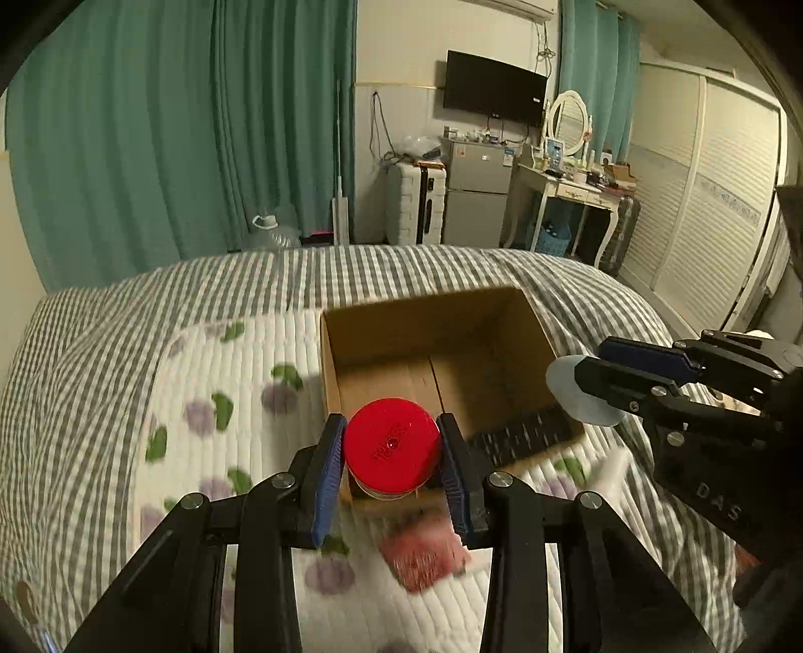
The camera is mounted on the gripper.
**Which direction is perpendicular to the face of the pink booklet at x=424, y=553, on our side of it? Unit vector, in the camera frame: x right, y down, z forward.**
[-0.17, -0.62, -0.76]

